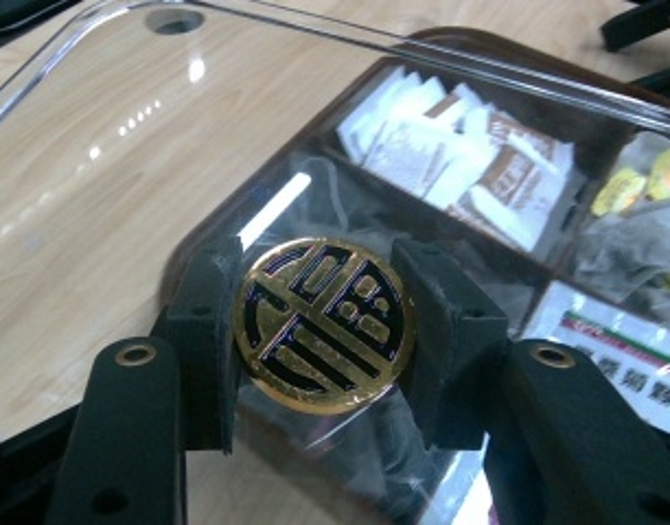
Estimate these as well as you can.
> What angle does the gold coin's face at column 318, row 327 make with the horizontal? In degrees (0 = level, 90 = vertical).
7°
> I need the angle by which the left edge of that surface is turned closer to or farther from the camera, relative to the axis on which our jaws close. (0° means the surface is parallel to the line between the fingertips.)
farther by 6°
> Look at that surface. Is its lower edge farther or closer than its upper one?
closer
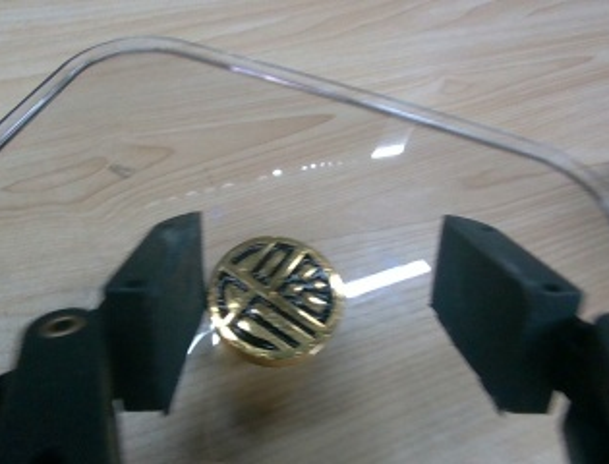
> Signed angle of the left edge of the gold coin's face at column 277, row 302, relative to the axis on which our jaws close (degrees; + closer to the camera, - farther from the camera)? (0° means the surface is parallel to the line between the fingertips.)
8
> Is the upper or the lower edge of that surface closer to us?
lower
